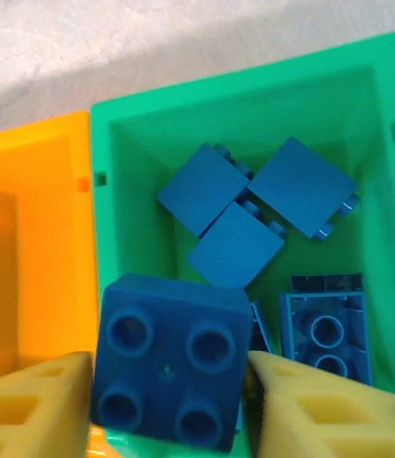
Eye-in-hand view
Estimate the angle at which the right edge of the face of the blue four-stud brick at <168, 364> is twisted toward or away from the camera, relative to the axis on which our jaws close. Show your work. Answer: Normal (right, down, forward): (-0.04, 0.05, -1.00)
Line between the fingertips: (1.00, -0.01, 0.08)
Result: toward the camera by 7°
